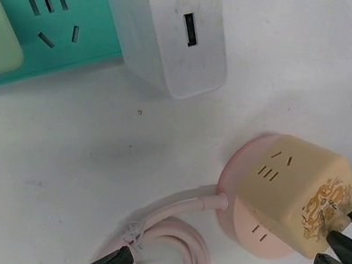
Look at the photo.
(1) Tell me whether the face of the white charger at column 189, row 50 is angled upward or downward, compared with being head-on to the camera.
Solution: downward
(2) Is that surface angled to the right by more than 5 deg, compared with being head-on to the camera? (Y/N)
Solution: Y
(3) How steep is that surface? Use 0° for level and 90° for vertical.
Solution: 10 deg
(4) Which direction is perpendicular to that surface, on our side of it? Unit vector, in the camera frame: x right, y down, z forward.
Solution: (0.42, 0.30, -0.85)
